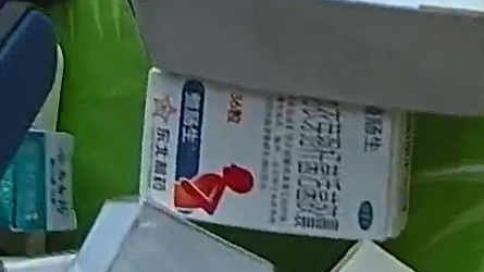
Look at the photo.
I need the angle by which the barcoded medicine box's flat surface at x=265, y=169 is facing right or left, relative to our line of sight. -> left by 18 degrees
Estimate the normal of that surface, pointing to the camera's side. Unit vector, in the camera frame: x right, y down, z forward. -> [-0.34, 0.04, -0.94]
